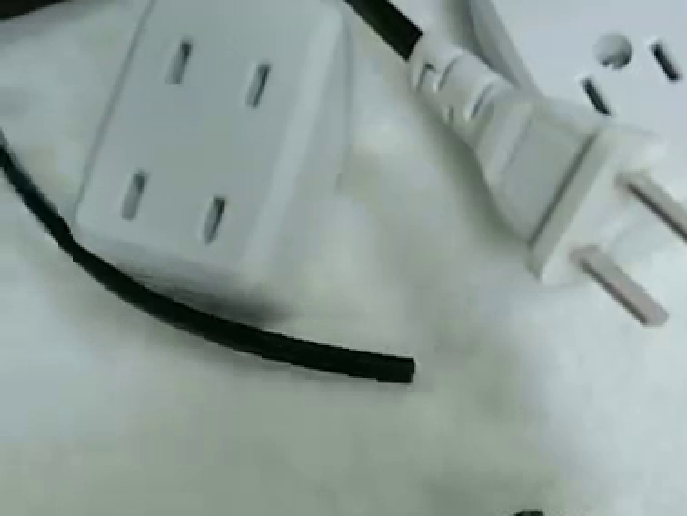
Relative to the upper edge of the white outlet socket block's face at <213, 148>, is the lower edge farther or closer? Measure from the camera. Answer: Closer.
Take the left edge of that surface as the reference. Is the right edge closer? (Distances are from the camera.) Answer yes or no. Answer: Yes.
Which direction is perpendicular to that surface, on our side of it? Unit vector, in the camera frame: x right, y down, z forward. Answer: [-0.23, -0.30, -0.93]
